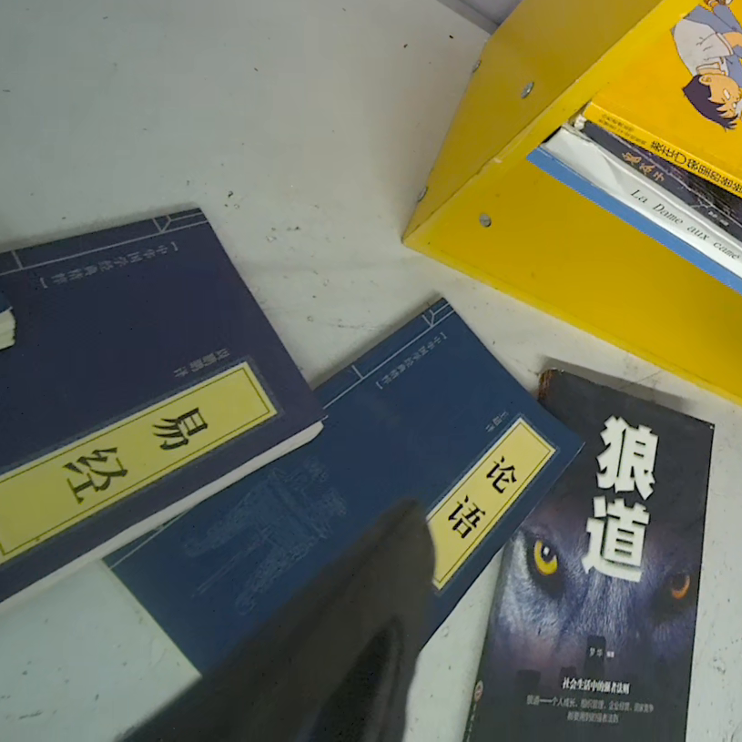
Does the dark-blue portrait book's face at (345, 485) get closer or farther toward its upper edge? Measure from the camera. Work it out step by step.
Normal (right, down, forward): x=0.20, y=-0.39, z=-0.90
Result: Farther.
